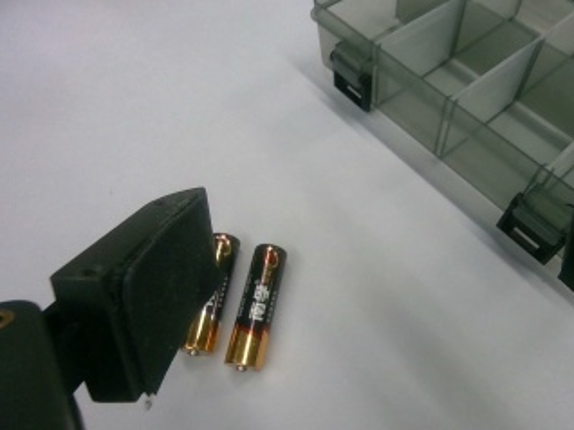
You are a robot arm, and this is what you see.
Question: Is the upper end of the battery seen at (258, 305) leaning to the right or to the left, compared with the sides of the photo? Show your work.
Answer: Ends: upper (273, 245); lower (242, 371)
Result: Right

